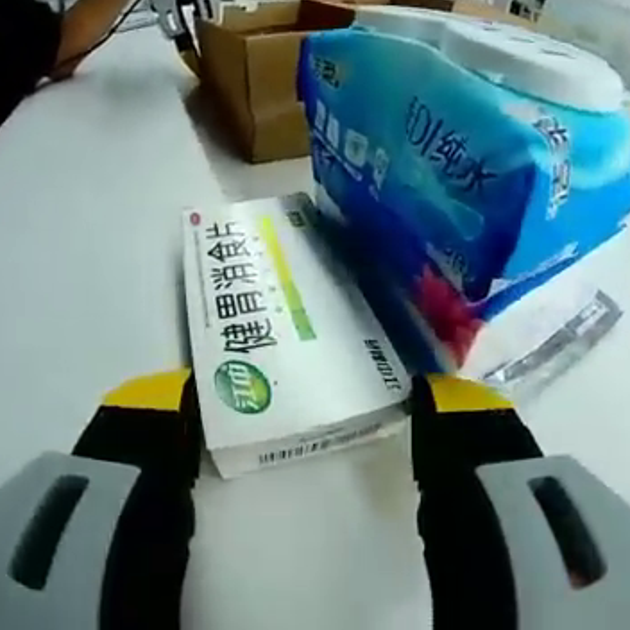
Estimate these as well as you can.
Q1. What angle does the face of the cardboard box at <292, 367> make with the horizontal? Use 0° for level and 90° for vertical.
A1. 2 degrees

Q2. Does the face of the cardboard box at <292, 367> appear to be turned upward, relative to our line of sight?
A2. yes

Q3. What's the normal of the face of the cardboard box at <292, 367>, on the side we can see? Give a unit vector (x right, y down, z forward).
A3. x=0.08, y=-0.63, z=-0.78

